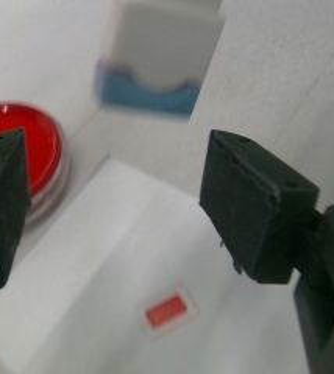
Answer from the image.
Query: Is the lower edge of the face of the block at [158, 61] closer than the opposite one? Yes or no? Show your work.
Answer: Normal (right, down, forward): x=0.27, y=0.60, z=-0.75
Result: no
